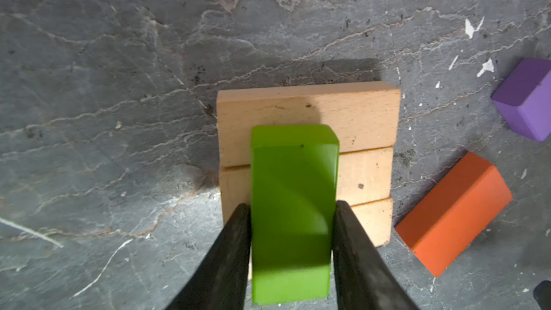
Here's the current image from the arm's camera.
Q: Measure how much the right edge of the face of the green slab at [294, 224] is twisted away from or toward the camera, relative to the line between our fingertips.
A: 5° away
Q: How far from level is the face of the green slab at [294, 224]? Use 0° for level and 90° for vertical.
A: 8°
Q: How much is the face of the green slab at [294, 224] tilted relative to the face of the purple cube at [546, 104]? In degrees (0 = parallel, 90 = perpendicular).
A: 8°
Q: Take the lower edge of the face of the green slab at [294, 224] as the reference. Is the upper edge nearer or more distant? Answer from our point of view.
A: Nearer
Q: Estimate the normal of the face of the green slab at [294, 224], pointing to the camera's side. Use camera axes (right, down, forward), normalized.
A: (0.03, 0.49, -0.87)
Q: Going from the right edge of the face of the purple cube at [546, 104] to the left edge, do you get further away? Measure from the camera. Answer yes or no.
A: No
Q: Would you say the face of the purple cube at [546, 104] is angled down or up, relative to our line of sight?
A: Down
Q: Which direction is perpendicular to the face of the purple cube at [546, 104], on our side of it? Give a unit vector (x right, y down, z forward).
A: (0.17, 0.48, -0.86)
